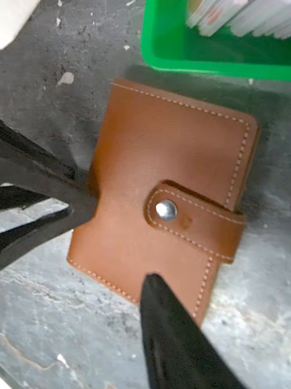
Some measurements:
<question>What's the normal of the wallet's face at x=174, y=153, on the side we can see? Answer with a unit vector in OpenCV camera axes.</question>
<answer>[-0.36, 0.16, -0.92]</answer>
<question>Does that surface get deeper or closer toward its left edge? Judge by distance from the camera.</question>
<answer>Deeper.</answer>
